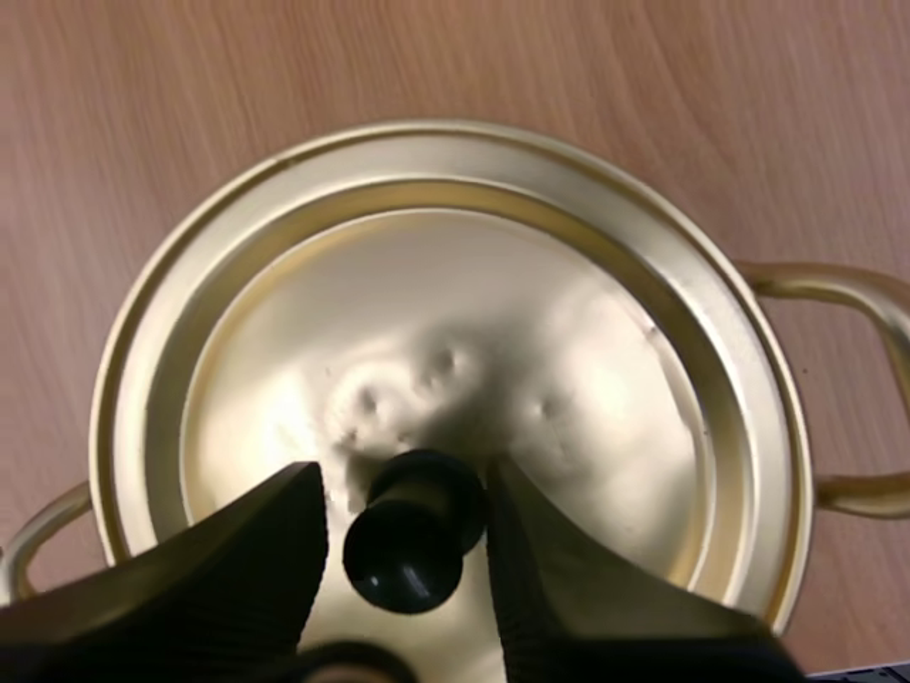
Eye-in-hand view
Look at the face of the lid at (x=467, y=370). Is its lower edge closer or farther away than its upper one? farther away
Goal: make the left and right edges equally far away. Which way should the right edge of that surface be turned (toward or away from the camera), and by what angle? turn it away from the camera by 9 degrees
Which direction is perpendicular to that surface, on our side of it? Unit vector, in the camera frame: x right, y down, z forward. [-0.17, 0.14, -0.98]
